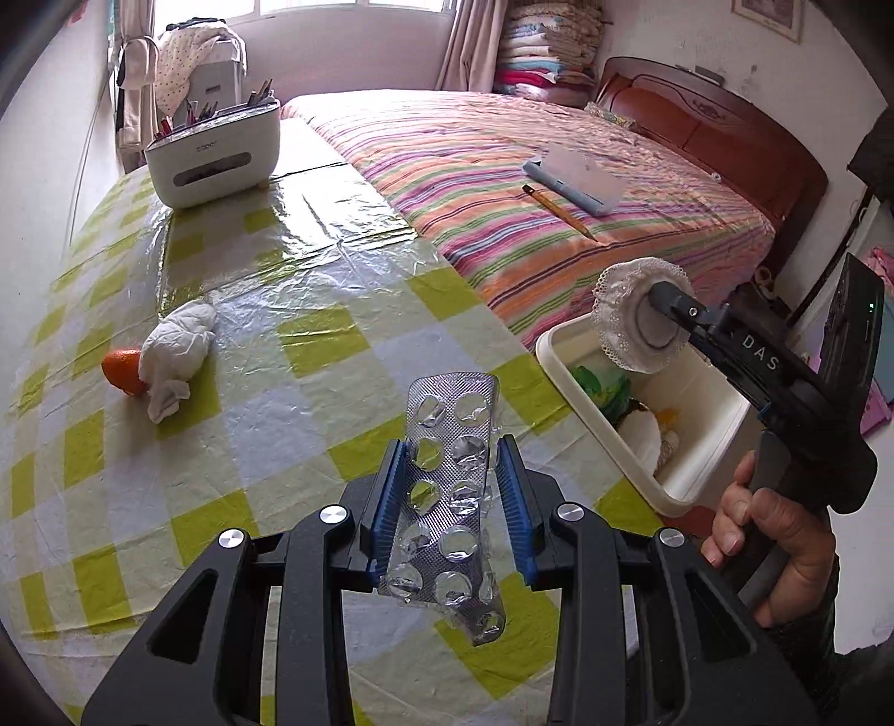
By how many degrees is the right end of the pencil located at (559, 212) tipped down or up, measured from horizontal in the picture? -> Down by 36 degrees.
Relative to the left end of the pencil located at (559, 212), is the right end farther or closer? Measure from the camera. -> Closer.
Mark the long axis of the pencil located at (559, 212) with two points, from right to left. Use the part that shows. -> (596, 240) and (522, 186)
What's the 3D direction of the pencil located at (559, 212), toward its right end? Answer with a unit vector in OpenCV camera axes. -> x=0.54, y=0.72, z=-0.43
